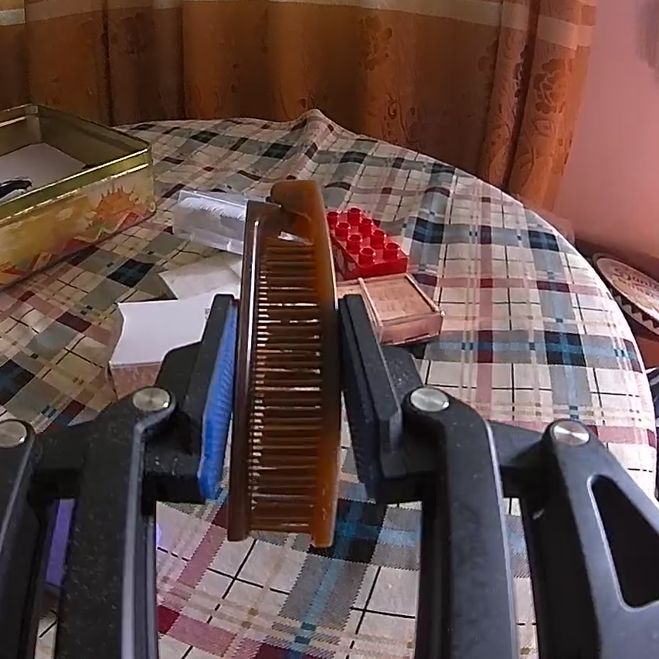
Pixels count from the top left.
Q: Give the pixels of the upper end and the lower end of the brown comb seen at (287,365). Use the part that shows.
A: (290,180) and (284,546)
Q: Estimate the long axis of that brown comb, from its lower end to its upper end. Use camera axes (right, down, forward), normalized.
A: (-0.04, -0.87, 0.49)
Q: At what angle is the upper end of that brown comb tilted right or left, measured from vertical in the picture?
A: right by 1°
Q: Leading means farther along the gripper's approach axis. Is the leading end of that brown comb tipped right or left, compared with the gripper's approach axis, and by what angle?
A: right by 1°
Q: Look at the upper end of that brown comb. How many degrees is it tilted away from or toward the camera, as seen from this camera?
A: away from the camera by 30°
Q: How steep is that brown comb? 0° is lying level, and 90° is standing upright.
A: 20°
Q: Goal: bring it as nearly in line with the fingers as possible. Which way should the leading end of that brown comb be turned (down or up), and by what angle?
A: turn it down by 29°
